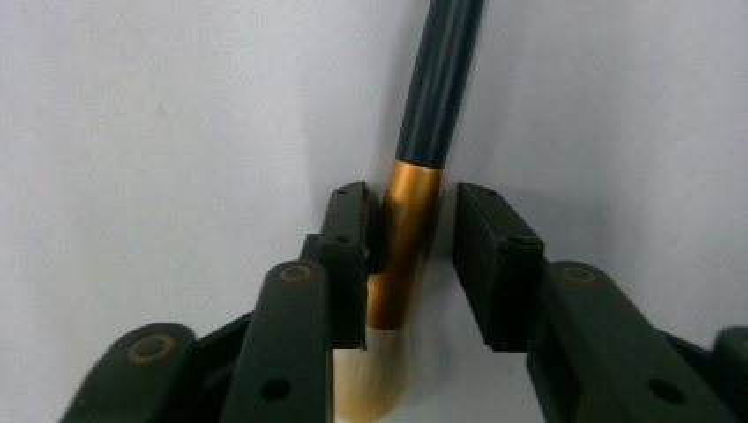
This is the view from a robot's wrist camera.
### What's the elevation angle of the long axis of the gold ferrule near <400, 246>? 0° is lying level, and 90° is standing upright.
6 degrees

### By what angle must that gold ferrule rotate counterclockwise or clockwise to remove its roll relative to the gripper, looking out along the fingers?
Turn it 11 degrees counterclockwise

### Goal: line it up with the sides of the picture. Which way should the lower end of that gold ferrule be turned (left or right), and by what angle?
Turn it 12 degrees right

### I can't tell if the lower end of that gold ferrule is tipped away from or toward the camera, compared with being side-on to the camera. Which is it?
Away

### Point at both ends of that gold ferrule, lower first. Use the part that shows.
<382, 330> and <418, 165>

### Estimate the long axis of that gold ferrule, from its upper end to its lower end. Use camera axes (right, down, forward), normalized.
(-0.19, 0.96, 0.20)

